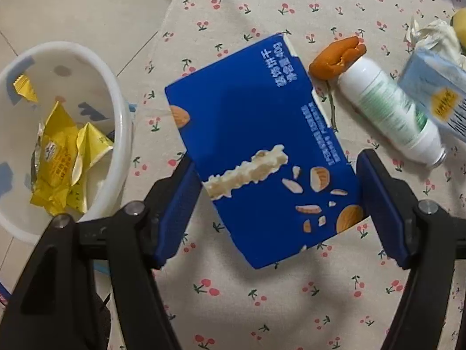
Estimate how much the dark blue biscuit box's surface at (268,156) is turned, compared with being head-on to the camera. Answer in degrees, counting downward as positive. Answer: 8
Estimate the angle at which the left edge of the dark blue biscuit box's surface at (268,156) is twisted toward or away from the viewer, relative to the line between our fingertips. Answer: 0 degrees.
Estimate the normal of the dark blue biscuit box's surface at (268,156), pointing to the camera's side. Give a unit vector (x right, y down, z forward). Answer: x=-0.17, y=0.21, z=-0.96
